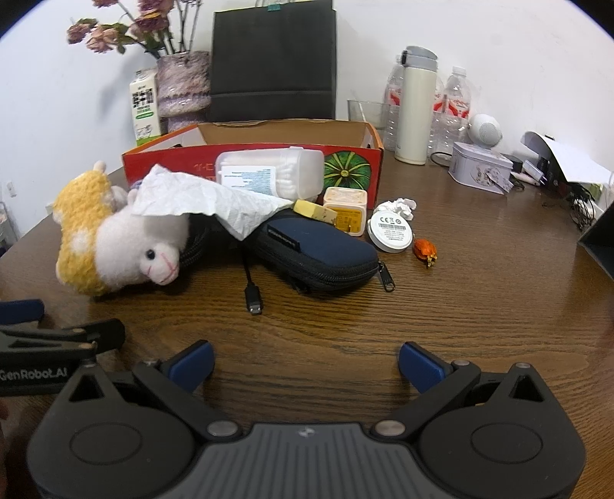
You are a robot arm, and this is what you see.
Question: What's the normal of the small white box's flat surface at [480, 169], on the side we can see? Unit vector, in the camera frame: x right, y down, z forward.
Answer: (-0.22, 0.48, -0.85)

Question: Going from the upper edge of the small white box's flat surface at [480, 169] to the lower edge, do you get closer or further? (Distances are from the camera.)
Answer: further

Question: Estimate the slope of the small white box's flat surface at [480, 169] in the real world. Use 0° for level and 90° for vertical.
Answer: 87 degrees

